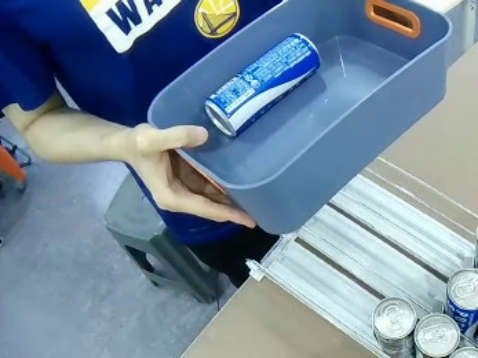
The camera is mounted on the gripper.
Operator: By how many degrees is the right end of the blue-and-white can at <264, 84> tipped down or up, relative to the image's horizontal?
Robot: 38 deg up
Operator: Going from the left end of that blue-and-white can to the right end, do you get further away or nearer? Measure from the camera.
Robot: further away
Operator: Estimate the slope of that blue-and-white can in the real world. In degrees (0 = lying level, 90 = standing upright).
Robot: 0 deg
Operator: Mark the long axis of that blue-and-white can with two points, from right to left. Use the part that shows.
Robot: <315, 46> and <214, 124>
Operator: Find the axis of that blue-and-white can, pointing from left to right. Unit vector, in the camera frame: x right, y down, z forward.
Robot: [0.74, -0.66, 0.14]
